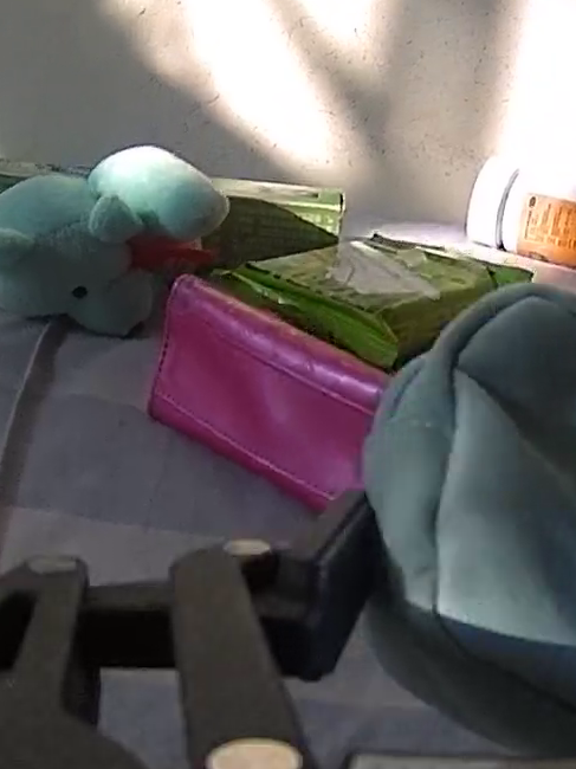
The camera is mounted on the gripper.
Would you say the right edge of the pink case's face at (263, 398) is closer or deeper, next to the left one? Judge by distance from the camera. closer
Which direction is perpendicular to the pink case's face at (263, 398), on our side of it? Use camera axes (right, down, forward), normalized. x=-0.60, y=0.09, z=-0.79
